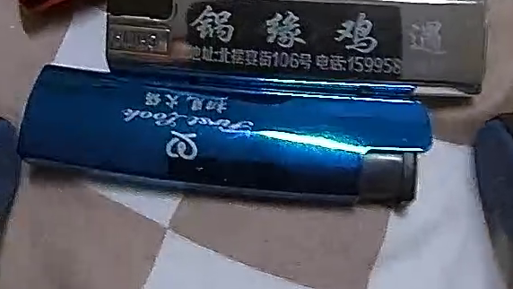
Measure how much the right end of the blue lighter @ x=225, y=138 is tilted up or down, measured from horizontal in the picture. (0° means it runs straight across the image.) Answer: 4° down
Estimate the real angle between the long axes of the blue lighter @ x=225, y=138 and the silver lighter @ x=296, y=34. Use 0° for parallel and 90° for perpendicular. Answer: 3°
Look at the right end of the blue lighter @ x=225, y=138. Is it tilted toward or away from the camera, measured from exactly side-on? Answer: Toward
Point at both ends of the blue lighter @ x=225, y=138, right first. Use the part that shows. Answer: x=430, y=145 and x=21, y=114
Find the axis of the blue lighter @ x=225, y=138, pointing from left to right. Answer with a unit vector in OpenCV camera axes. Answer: x=0.99, y=0.07, z=-0.10
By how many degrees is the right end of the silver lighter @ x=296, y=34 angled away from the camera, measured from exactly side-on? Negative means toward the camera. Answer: -2
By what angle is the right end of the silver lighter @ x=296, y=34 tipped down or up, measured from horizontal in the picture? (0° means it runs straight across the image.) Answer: 5° down
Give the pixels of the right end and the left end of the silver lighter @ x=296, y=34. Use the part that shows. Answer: x=486, y=46 and x=106, y=16
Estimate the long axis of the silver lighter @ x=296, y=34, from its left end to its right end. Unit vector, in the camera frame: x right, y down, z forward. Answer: x=0.99, y=0.11, z=-0.08
